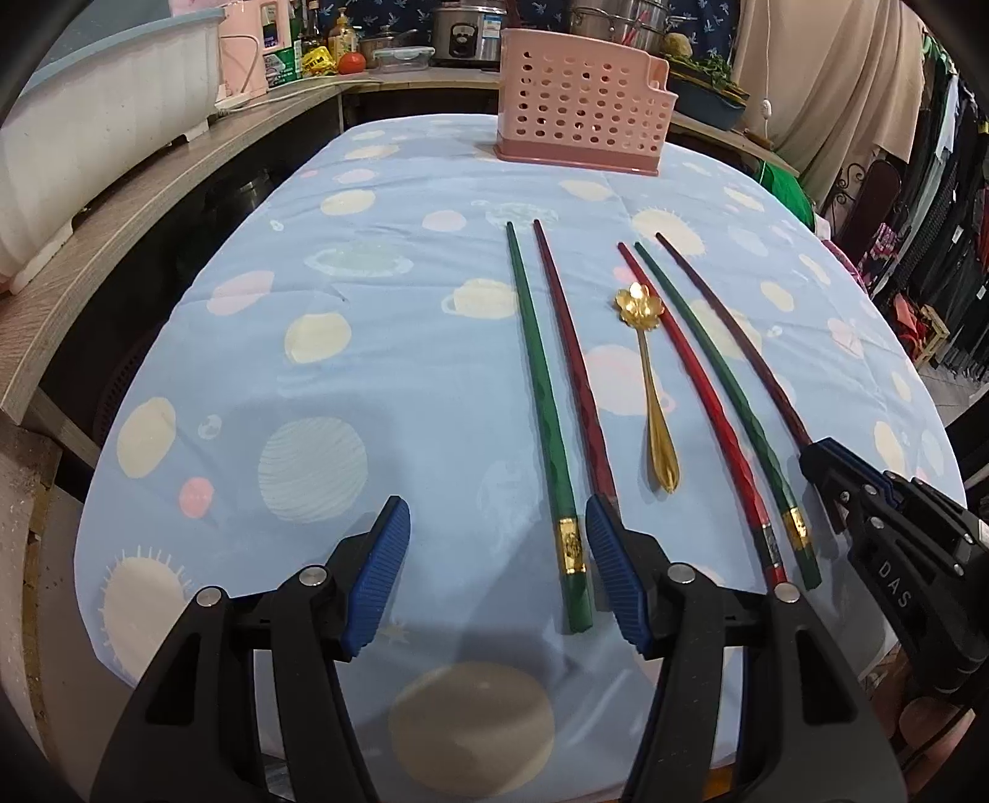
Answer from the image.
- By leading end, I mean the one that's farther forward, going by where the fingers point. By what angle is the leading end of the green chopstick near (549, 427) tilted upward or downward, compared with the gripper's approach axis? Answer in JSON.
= {"direction": "up", "degrees": 40}
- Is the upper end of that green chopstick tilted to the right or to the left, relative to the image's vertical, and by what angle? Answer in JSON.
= {"direction": "left", "degrees": 10}
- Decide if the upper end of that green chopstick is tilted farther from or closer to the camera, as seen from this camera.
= farther
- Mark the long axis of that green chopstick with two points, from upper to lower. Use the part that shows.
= (508, 222) and (580, 631)
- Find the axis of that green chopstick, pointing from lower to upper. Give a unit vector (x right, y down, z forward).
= x=-0.08, y=-0.82, z=0.57
